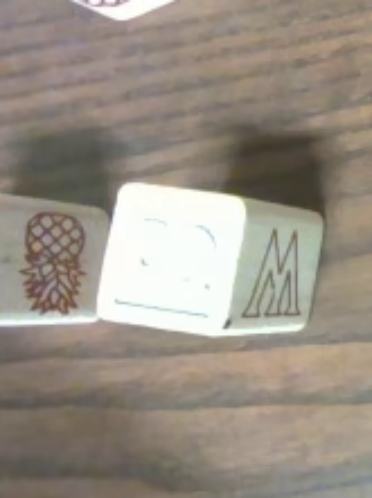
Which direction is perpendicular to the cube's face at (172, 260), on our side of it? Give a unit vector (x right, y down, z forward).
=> (-0.63, -0.06, -0.77)
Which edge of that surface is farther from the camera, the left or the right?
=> The left edge.
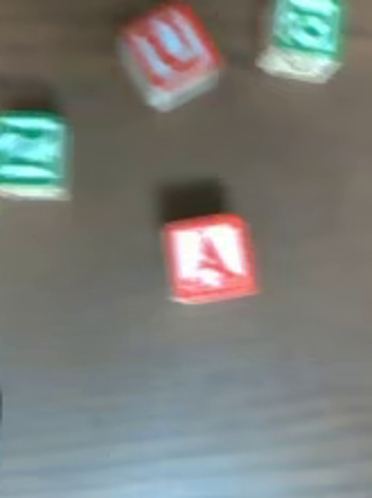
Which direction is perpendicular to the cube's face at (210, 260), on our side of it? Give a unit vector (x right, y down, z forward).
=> (0.12, -0.02, -0.99)
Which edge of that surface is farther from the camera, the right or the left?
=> The right edge.
